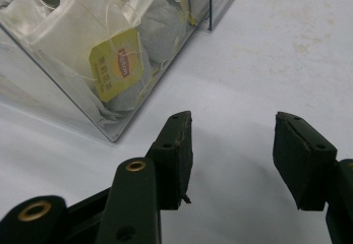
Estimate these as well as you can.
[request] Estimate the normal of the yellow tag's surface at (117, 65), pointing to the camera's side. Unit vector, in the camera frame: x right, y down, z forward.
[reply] [0.82, 0.33, -0.47]
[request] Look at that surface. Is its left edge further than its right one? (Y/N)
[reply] N
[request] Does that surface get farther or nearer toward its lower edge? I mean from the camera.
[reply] farther
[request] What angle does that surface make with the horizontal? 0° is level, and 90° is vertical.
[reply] 85°
